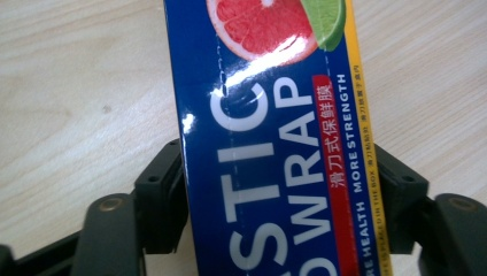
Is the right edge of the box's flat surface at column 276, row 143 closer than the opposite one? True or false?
false
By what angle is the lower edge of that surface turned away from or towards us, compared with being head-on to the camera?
towards by 4 degrees
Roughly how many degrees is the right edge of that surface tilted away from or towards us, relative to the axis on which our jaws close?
away by 7 degrees
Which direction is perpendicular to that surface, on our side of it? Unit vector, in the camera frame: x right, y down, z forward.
x=0.11, y=-0.08, z=-0.99
